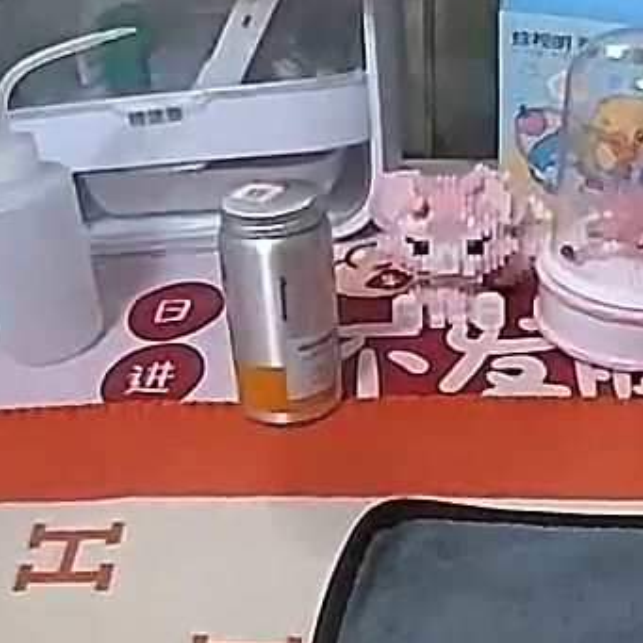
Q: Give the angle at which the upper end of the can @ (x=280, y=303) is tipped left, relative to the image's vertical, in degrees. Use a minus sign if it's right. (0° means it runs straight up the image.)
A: 5
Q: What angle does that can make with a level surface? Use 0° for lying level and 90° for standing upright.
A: 82°
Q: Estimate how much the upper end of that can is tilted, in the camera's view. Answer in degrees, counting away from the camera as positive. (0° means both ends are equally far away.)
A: -24
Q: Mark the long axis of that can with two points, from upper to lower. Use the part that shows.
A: (x=269, y=181) and (x=291, y=425)
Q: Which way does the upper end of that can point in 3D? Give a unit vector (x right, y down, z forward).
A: x=-0.07, y=-0.91, z=-0.41
